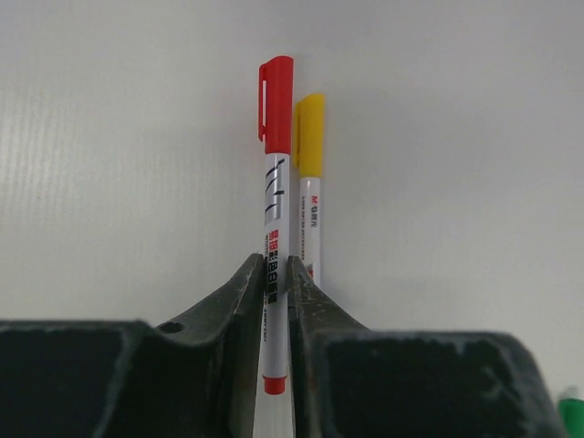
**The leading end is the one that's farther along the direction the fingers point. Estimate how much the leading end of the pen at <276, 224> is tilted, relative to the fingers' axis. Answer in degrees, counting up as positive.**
36

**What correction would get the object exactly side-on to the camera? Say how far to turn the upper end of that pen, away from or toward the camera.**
Turn it toward the camera by 5°

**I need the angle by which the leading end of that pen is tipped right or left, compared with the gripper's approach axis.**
0°

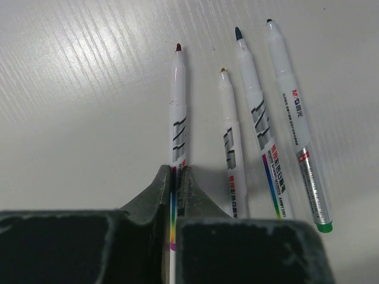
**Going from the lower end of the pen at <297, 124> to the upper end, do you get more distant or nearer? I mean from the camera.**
Nearer

